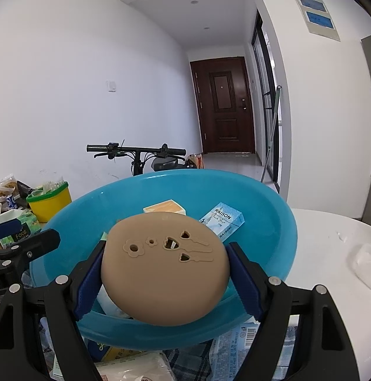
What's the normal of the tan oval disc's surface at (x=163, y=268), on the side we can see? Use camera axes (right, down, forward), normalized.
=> (0.15, -0.84, -0.52)
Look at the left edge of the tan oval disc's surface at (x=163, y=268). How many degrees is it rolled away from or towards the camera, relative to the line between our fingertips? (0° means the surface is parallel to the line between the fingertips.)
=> Towards the camera by 5 deg.
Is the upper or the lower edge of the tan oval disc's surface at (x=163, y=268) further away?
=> The upper edge.
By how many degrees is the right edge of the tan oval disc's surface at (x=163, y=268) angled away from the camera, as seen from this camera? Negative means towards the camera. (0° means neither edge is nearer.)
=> 6
